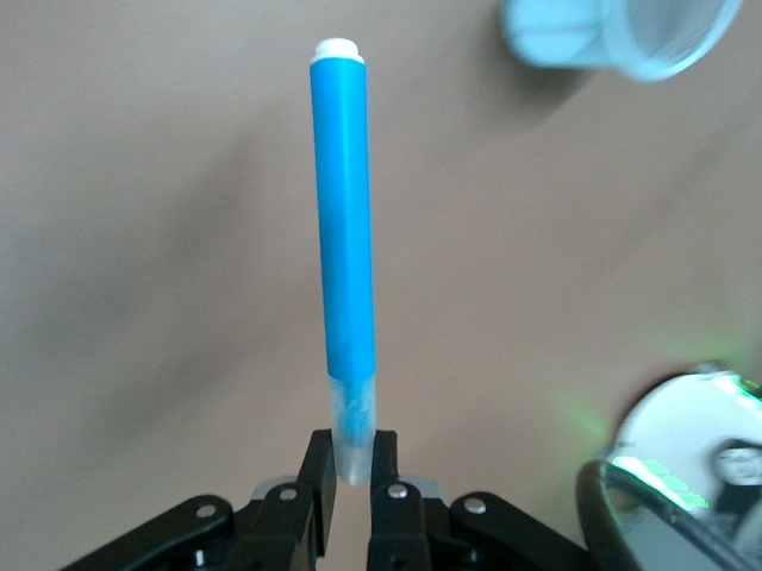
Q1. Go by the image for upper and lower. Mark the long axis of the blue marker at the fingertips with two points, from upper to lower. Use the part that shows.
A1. (335, 38) and (357, 484)

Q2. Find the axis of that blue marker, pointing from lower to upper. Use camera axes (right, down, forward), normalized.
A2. (-0.03, -0.96, -0.27)

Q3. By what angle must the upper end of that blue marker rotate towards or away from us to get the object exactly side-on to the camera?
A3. Turn it 17 degrees away from us.

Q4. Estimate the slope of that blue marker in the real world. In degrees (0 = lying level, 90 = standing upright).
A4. 10 degrees.

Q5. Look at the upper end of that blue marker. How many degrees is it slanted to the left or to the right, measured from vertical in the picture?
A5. 3 degrees to the left.

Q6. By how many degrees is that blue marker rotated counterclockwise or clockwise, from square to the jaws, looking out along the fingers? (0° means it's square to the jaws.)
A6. 1 degree counterclockwise.

